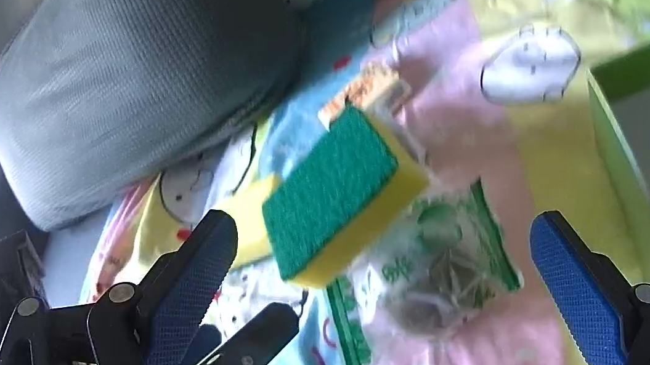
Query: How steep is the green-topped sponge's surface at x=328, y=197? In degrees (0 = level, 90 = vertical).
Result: 11 deg
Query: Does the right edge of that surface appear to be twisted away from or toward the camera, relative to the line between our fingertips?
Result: Toward
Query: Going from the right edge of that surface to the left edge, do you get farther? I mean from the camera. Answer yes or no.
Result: Yes
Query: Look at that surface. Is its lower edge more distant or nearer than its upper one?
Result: Nearer
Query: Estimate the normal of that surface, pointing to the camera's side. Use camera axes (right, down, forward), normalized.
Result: x=-0.72, y=-0.34, z=-0.61
